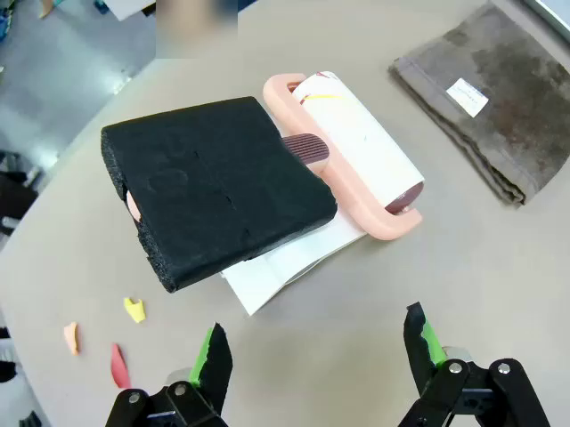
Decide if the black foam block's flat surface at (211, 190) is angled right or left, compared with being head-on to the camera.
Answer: Right.
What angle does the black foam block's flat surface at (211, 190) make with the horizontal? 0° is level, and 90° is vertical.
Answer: 37 degrees.
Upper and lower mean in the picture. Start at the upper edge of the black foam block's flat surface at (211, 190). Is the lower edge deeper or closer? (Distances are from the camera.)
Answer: Closer.
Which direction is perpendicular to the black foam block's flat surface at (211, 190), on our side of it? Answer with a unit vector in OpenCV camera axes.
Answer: x=0.34, y=-0.49, z=-0.80
